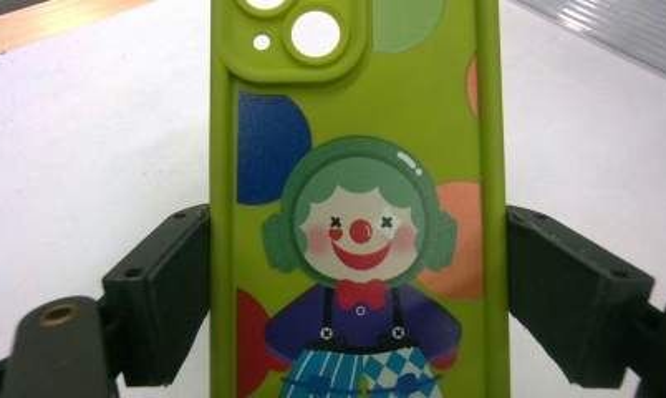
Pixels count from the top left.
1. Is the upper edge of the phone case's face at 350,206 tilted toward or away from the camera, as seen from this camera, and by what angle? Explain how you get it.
Normal (right, down, forward): x=0.03, y=-0.02, z=-1.00
Result: 0 deg.
